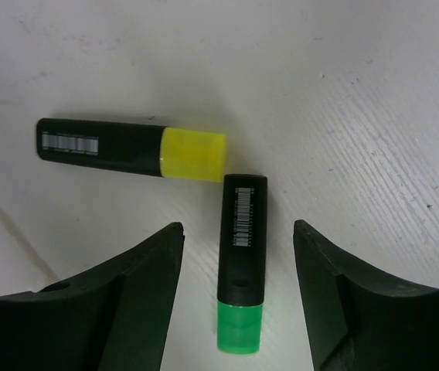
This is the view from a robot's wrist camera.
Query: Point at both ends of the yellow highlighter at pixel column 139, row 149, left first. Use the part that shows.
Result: column 35, row 135 and column 225, row 162
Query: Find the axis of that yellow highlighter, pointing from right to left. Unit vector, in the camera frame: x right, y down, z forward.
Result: [-0.97, -0.15, 0.17]
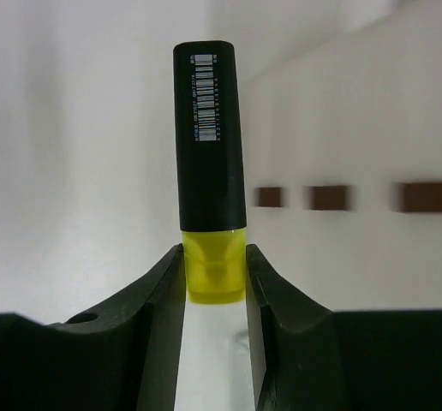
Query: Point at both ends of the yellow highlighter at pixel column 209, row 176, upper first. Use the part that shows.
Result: column 204, row 41 and column 214, row 304
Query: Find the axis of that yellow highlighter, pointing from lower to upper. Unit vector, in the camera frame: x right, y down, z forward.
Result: [-0.04, -1.00, -0.06]
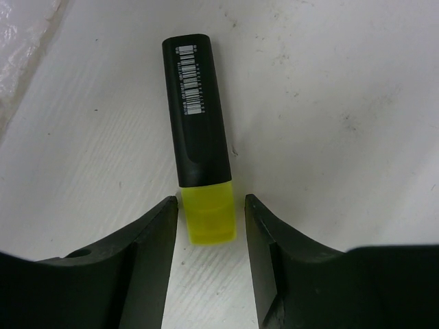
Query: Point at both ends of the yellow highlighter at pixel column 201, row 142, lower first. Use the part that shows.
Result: column 215, row 243 and column 186, row 35
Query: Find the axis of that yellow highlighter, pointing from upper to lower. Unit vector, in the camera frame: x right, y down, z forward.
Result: [0.14, 0.99, 0.02]
